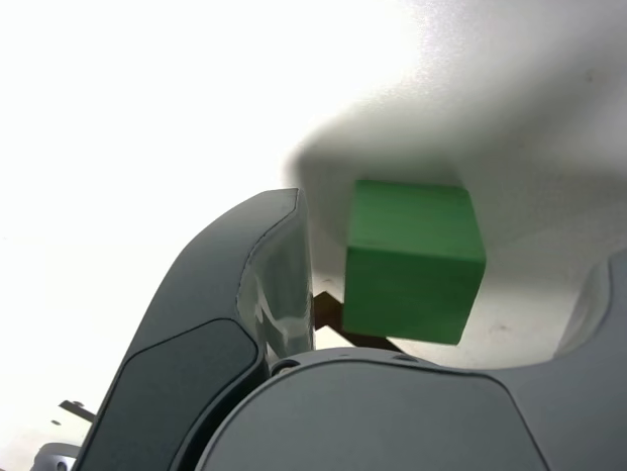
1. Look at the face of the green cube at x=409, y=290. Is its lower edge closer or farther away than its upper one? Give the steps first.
Normal (right, down, forward): [-0.17, 0.59, -0.79]
Result: farther away
